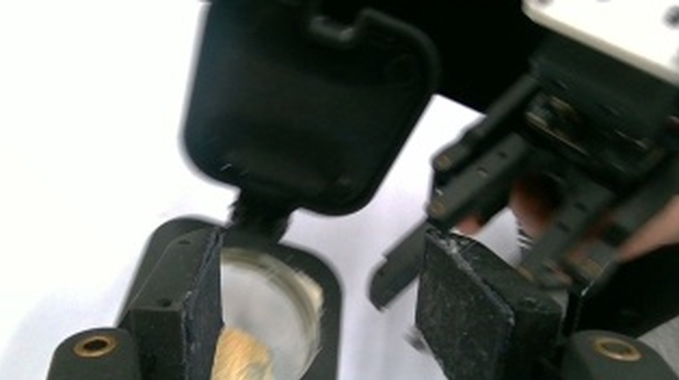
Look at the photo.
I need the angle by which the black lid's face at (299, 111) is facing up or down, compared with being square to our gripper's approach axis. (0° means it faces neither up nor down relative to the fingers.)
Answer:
27 deg down
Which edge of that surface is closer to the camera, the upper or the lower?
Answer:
The upper edge
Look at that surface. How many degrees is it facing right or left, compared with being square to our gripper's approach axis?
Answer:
7 deg left
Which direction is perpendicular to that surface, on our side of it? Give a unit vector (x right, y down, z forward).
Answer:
[-0.01, 0.59, -0.81]
